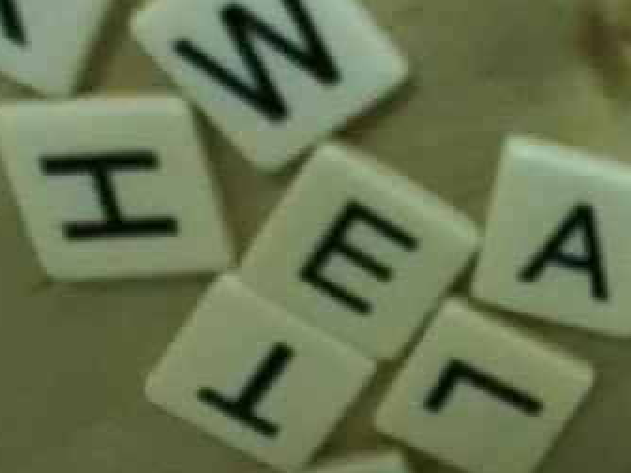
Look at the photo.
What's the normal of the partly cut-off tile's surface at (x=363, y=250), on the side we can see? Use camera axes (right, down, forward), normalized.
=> [-0.22, 0.38, -0.90]
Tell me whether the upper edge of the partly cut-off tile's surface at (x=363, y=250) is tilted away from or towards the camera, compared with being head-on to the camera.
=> towards the camera
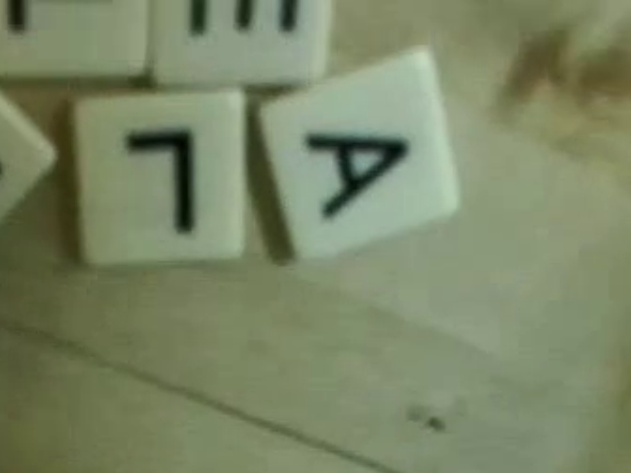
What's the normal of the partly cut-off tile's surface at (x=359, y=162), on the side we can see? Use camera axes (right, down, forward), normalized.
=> [0.14, 0.29, -0.94]
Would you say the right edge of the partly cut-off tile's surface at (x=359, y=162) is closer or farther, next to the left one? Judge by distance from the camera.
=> farther
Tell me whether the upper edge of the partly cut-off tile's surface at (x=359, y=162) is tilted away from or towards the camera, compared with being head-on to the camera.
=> towards the camera
